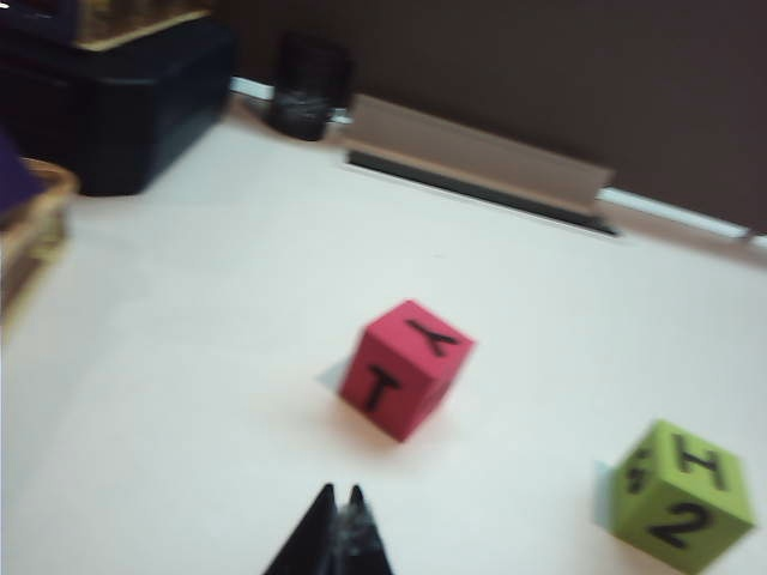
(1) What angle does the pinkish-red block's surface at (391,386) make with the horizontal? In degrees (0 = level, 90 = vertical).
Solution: 88 deg.
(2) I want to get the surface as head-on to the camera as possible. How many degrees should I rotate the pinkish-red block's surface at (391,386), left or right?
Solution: Turn it right by 35 deg.
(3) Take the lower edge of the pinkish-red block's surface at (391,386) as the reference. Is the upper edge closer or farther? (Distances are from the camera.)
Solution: Closer.
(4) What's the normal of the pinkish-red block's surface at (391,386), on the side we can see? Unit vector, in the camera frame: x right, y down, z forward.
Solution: (-0.53, 0.27, -0.80)
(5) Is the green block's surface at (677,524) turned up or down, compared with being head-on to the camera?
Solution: Down.
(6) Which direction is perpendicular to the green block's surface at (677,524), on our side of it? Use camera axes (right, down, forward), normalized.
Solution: (-0.36, 0.41, -0.84)
